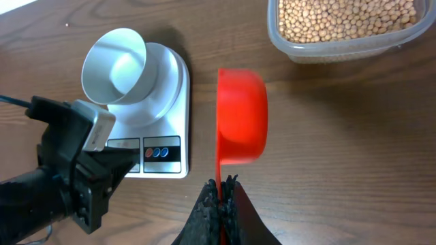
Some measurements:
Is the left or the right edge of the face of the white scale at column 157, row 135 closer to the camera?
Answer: the right edge
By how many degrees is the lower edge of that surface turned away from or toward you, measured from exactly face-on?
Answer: 2° toward me
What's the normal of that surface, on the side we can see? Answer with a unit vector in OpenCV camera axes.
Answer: x=-0.34, y=-0.07, z=-0.94
